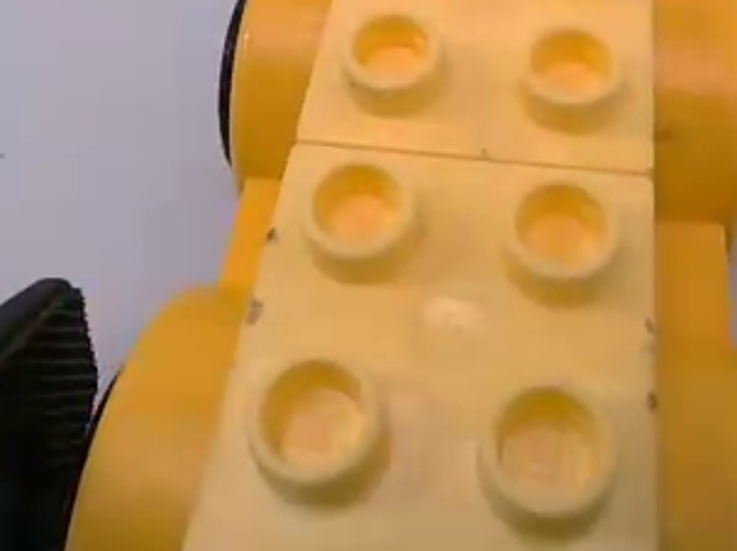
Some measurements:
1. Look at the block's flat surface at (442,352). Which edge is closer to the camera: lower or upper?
lower
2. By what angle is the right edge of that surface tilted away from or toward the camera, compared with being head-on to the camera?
toward by 6 degrees
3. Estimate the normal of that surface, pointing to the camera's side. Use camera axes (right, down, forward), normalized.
(-0.15, -0.47, -0.87)
